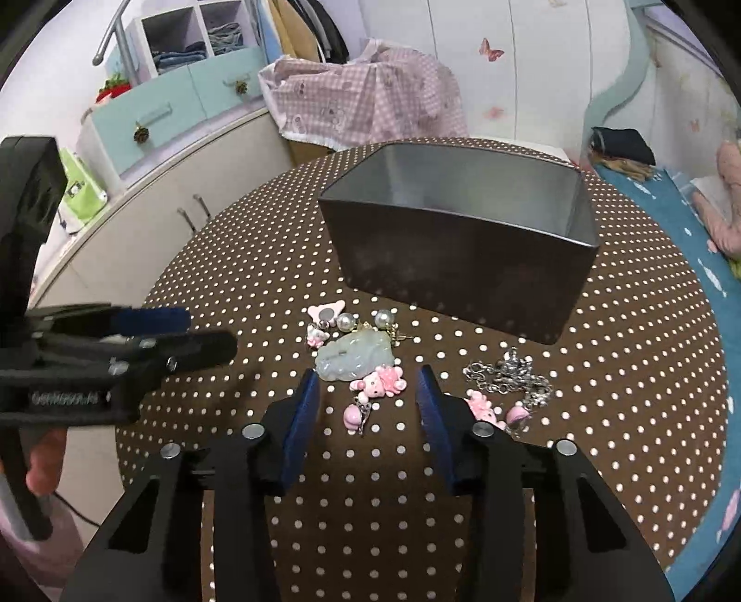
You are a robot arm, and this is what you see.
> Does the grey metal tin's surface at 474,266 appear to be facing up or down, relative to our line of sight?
Down.
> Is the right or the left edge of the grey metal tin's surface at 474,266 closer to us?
Right.
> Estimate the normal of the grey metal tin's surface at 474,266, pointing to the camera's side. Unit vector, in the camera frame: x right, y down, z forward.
x=-0.48, y=0.71, z=-0.52
